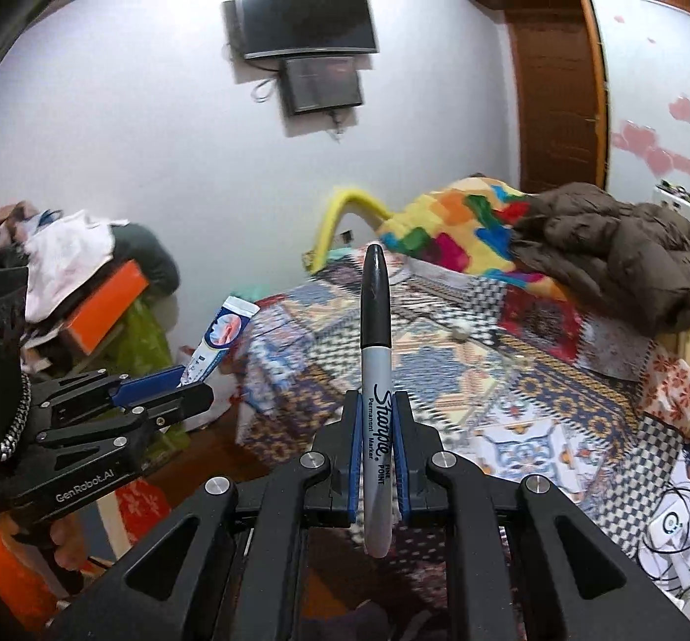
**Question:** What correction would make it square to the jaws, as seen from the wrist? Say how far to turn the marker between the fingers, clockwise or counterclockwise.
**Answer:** Turn it clockwise by 1°

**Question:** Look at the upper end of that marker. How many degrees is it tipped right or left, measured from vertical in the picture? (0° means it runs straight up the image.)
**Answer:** Left by 1°

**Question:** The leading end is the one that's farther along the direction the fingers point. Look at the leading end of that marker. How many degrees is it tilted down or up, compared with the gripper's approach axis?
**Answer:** Up by 58°

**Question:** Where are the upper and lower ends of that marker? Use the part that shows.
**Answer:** [374, 244] and [379, 557]

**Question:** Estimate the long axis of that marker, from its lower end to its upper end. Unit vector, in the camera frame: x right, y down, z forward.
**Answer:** [0.01, -0.95, 0.31]

